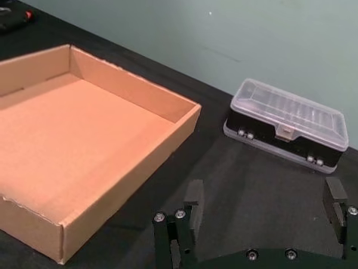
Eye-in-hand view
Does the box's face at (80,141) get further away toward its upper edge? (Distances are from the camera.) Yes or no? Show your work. Normal (right, down, forward): x=0.19, y=-0.77, z=-0.61
Result: yes
